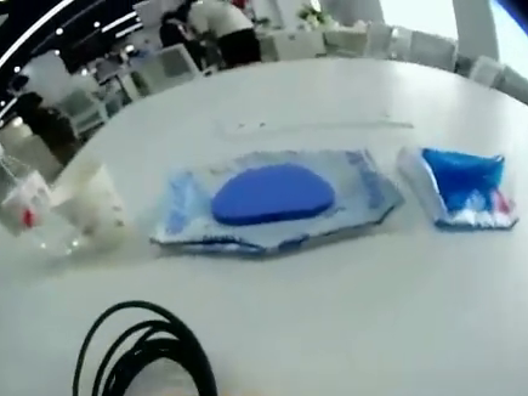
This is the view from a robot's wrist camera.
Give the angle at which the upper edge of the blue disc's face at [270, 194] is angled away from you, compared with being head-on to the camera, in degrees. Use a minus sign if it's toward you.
50

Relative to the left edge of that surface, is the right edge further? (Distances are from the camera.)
No.

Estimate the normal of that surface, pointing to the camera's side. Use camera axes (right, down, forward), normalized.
[-0.16, -0.75, -0.65]

